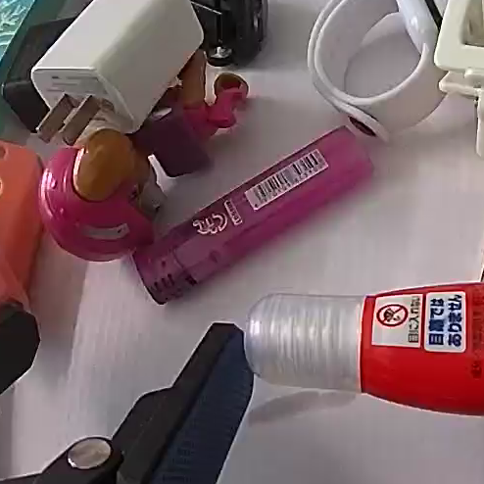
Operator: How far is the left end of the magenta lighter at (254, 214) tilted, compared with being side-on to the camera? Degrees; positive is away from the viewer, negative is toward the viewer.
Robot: 3
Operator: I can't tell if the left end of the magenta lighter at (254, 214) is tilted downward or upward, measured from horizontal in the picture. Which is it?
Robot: down
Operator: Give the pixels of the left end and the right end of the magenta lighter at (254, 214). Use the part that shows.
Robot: (145, 286) and (364, 143)
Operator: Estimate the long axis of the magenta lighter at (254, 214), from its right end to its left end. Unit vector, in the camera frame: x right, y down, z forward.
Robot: x=-0.84, y=0.54, z=0.09
